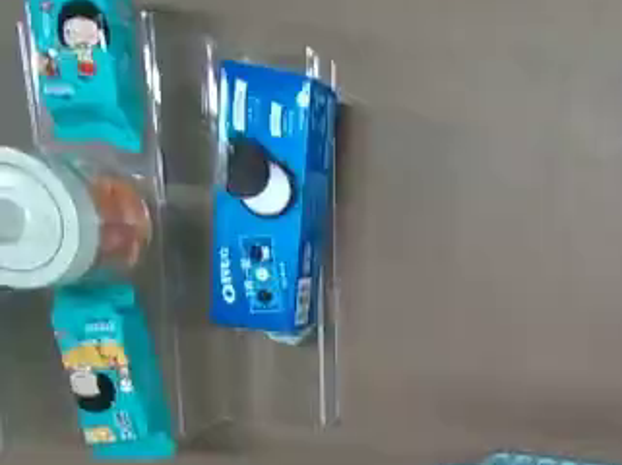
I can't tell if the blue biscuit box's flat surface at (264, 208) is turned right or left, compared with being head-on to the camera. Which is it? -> Left.
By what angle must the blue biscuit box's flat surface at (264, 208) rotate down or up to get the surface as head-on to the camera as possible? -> Turn it 1 deg down.
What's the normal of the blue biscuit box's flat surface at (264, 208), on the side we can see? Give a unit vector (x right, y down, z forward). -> (-0.37, 0.00, -0.93)
